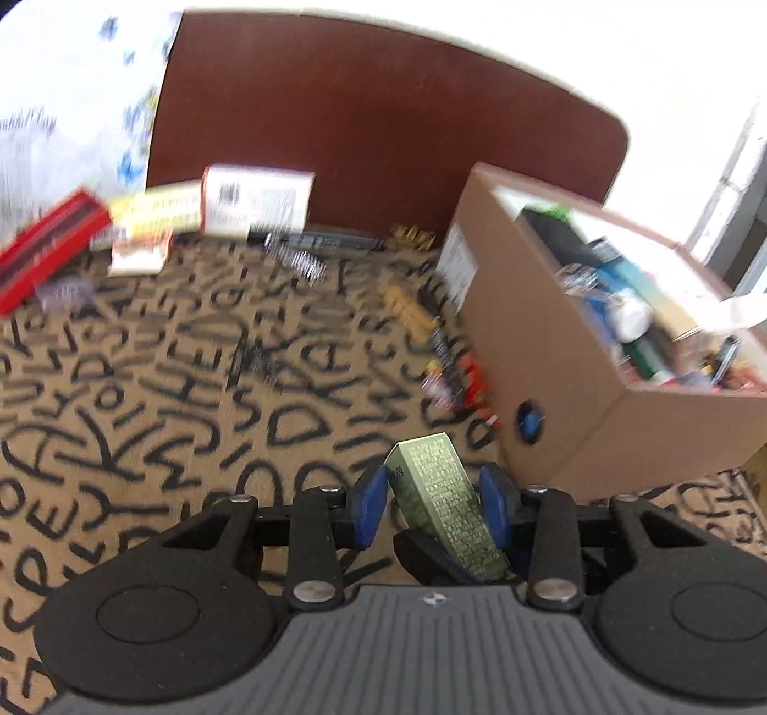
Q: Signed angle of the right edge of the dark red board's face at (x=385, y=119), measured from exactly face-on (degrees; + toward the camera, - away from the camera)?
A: 0
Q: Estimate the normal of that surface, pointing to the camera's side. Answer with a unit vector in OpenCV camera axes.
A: (0.02, 0.63, -0.78)
